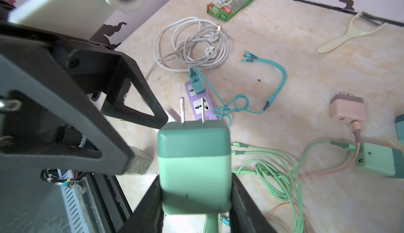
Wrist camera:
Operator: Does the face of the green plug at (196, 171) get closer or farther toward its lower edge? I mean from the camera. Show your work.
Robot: Normal (right, down, forward): [0.00, 0.20, -0.98]
Result: farther
